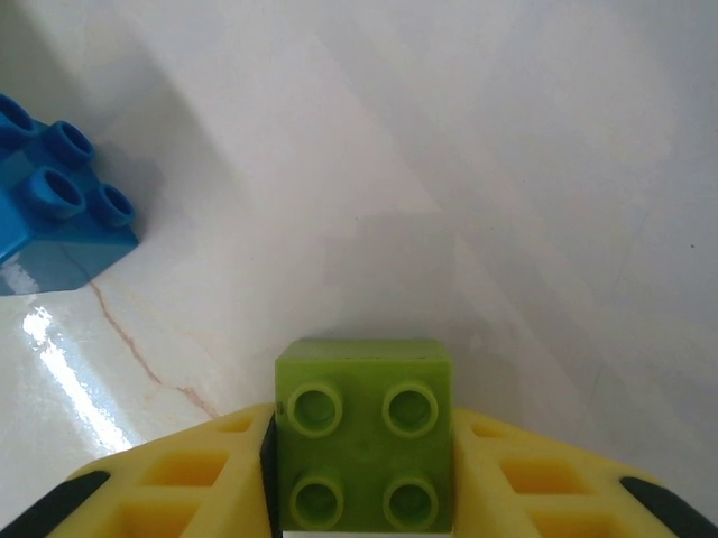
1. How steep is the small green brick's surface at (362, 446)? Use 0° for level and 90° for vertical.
1 deg.
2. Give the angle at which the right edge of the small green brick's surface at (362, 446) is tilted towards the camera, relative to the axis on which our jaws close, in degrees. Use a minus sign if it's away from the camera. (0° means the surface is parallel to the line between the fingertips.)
3
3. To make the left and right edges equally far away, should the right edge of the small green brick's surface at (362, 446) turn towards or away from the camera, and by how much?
Turn it away from the camera by 3 deg.
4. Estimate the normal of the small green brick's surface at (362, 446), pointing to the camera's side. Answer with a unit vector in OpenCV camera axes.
(-0.05, 0.00, -1.00)
